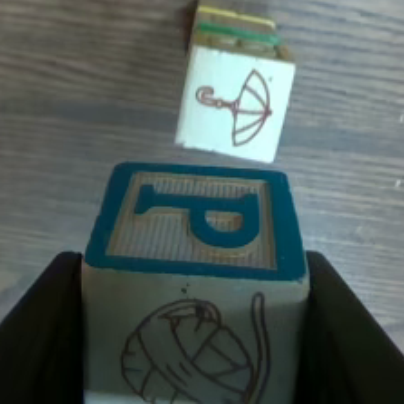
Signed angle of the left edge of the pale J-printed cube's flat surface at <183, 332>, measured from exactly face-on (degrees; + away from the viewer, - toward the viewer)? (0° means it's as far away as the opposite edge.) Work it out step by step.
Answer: Normal (right, down, forward): x=-0.04, y=0.42, z=-0.91
Result: 5
